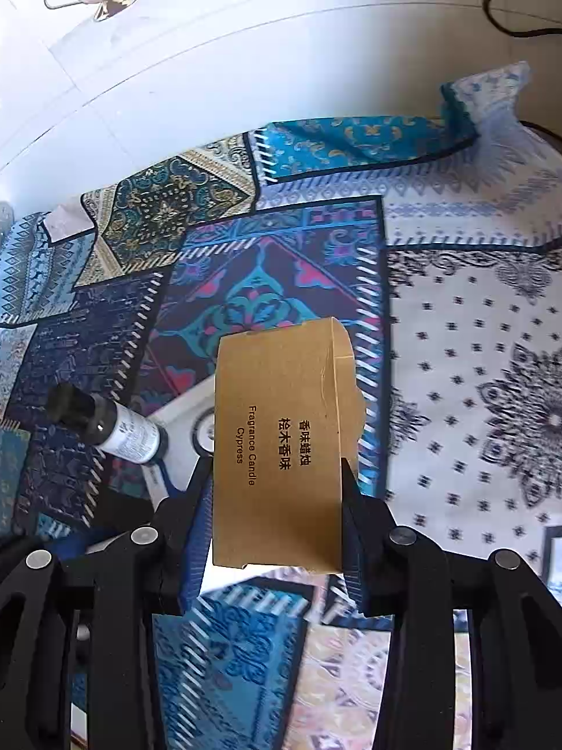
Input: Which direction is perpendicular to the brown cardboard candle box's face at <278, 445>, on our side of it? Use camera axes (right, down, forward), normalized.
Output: (-0.24, -0.32, -0.92)
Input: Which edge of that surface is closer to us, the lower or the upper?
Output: The lower edge
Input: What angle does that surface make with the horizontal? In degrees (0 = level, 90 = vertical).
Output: 8 degrees
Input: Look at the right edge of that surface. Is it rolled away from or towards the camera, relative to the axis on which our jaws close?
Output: Towards the camera
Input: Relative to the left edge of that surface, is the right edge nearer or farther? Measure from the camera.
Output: Nearer
